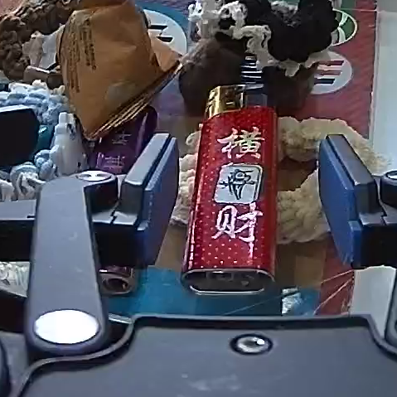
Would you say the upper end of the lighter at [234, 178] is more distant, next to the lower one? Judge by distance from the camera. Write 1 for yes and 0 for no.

1

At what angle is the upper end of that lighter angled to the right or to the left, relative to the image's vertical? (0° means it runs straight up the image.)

To the right by 3°.

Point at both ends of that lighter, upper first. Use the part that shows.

[239, 60] and [229, 295]

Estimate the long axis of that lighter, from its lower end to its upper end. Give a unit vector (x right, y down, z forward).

[0.08, -0.73, 0.68]

